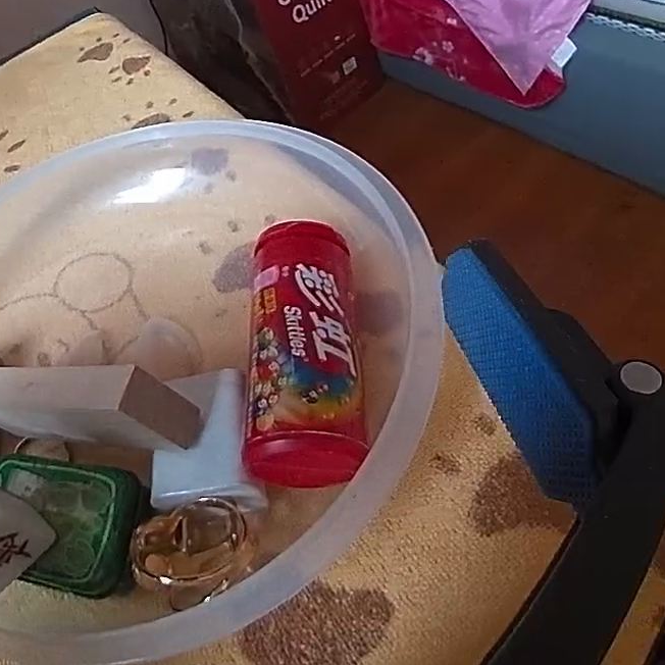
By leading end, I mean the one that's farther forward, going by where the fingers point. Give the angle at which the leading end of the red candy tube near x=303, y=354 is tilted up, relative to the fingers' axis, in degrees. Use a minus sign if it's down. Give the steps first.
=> Ends: upper x=299, y=220; lower x=304, y=487
Axis, lower to upper (right, down, forward): x=-0.06, y=-0.79, z=0.61
Fingers: x=-0.20, y=-0.63, z=0.75
Result: 13
